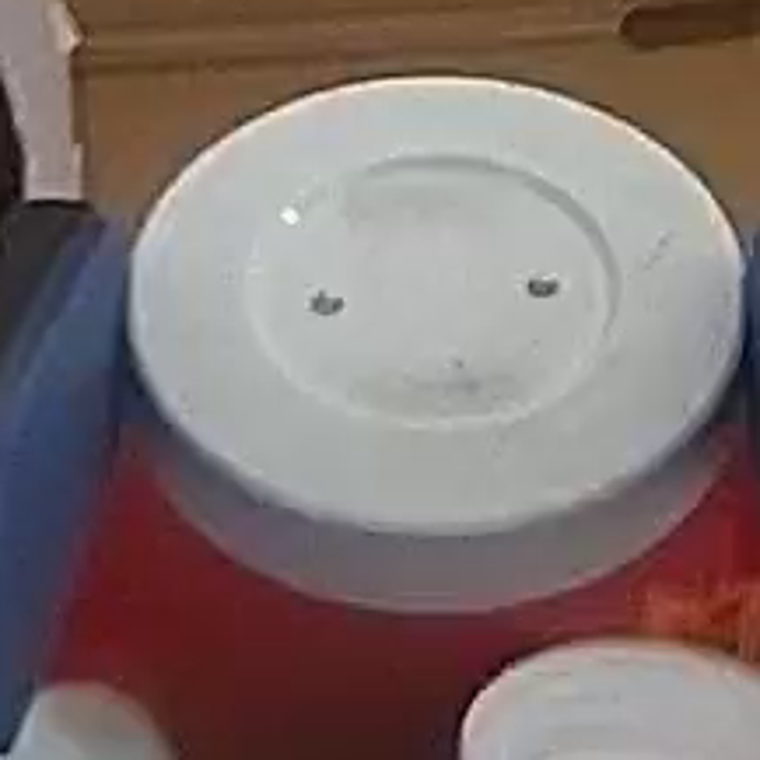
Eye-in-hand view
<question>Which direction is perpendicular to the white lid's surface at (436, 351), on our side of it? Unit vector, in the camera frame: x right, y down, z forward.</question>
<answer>(-0.03, -0.51, -0.86)</answer>
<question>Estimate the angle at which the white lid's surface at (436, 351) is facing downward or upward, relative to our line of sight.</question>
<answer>up by 31°</answer>
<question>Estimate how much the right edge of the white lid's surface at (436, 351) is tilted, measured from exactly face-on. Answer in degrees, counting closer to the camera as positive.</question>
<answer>1</answer>
